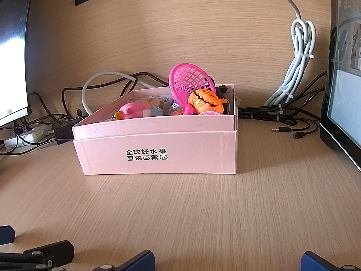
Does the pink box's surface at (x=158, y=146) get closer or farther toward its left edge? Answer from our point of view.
farther
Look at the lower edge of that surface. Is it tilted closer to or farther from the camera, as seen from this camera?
farther
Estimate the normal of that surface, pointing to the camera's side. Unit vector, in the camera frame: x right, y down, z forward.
(-0.21, 0.37, -0.91)
